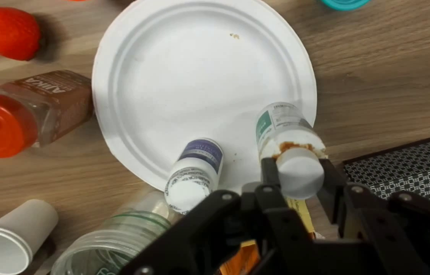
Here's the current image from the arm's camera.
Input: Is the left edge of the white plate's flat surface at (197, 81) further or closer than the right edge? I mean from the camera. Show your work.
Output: Normal (right, down, forward): (-0.11, 0.39, -0.92)
Result: Further.
